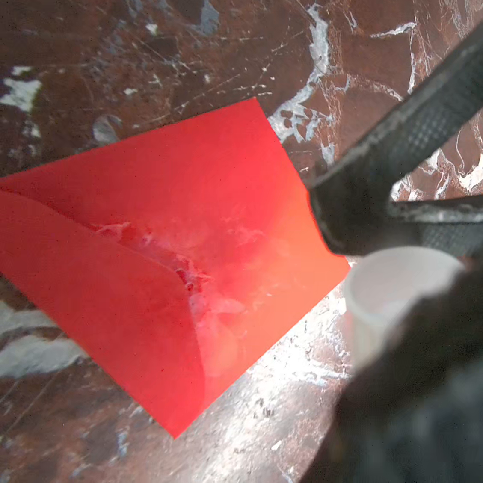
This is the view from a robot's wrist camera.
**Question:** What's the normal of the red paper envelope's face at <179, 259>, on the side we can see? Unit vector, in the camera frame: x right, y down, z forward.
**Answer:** x=0.24, y=-0.02, z=-0.97

